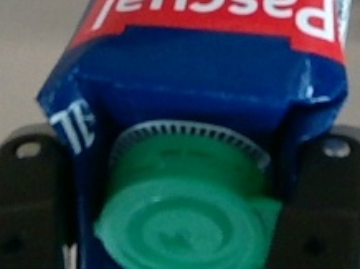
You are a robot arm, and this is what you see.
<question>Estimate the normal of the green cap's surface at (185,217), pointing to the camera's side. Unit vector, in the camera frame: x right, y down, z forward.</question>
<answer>(-0.15, 0.66, -0.74)</answer>
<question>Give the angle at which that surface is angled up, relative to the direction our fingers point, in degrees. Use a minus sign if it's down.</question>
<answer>-15</answer>
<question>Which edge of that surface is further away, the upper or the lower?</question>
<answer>The lower edge</answer>
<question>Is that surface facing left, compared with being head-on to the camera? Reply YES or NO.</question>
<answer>YES</answer>
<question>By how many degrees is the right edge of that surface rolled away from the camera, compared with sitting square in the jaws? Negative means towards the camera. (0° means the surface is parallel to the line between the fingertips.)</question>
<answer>-4</answer>
